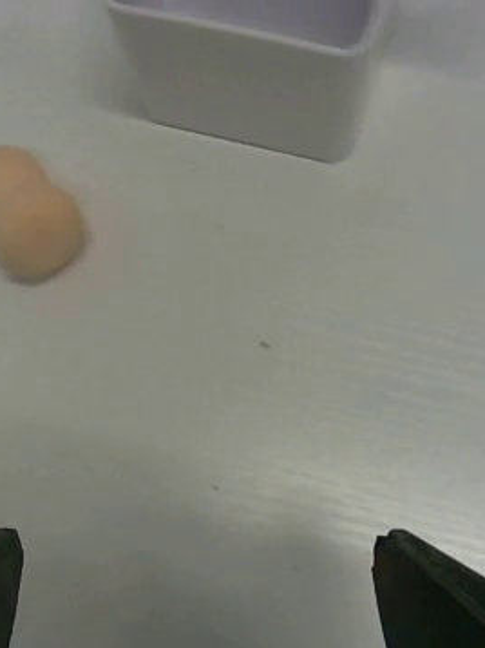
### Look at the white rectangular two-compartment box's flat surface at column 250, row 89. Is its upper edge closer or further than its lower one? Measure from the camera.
closer

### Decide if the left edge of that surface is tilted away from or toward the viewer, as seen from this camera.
away

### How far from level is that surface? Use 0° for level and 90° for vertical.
89°

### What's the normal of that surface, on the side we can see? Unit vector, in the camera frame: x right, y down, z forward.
(-0.28, 0.93, -0.25)

